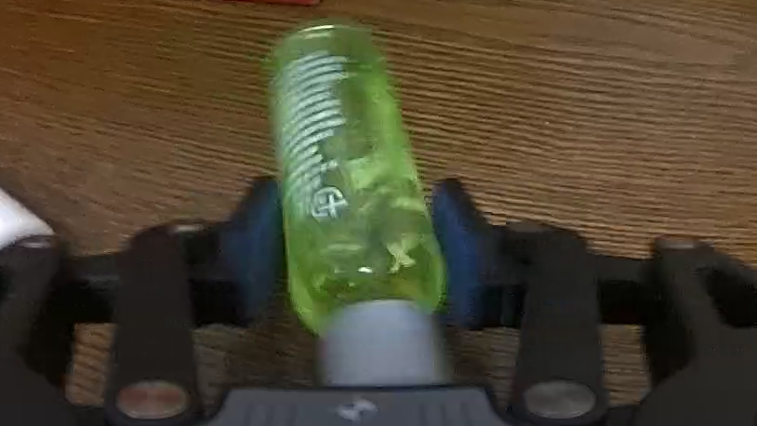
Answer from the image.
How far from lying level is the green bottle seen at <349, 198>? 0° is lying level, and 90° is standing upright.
3 degrees
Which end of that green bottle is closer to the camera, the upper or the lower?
the lower end
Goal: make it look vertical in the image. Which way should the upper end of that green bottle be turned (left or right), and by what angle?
turn it 11 degrees right
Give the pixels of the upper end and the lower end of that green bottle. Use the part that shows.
<316, 25> and <383, 369>
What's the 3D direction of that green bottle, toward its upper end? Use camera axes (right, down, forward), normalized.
(-0.17, -0.74, 0.66)
